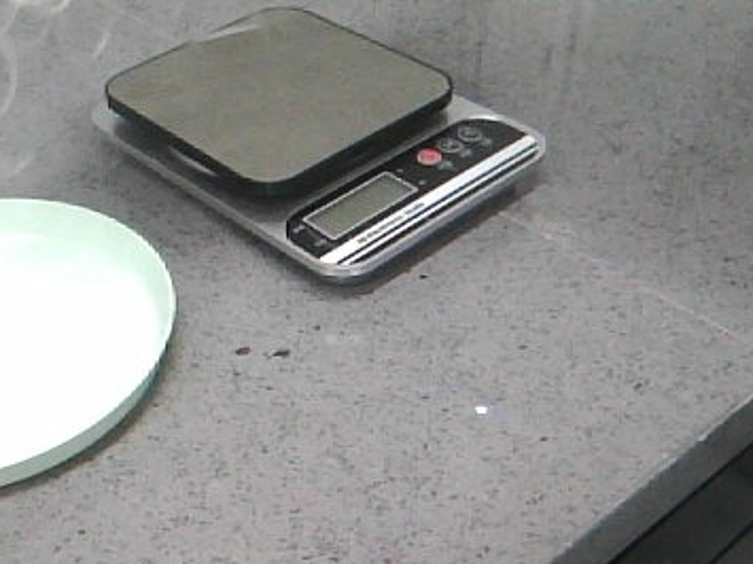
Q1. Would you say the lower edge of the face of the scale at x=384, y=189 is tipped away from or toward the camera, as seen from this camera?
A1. toward

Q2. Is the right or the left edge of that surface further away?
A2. right

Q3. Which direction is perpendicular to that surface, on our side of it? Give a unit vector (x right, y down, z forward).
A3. (0.12, -0.73, -0.67)

